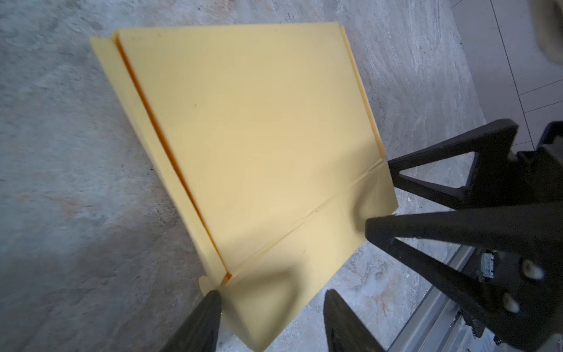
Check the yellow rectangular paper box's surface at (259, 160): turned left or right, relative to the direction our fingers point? Right.
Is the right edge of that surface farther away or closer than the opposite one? Farther away.
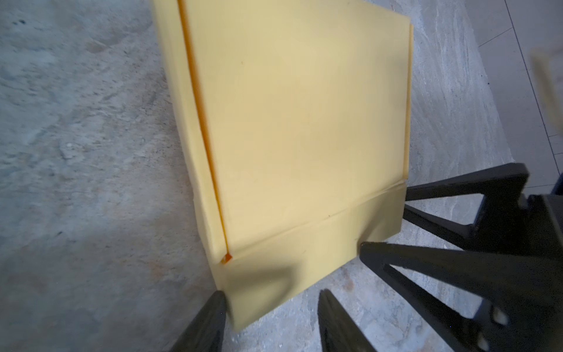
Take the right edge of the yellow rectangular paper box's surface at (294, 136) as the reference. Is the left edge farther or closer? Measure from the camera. Closer.
